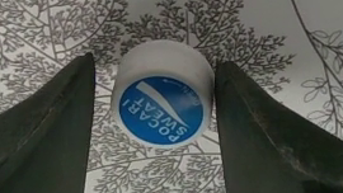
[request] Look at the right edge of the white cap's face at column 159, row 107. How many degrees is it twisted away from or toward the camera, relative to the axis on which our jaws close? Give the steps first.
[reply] Normal (right, down, forward): (-0.09, 0.58, -0.81)
Line between the fingertips: (1.00, 0.00, 0.02)
Result: toward the camera by 6 degrees
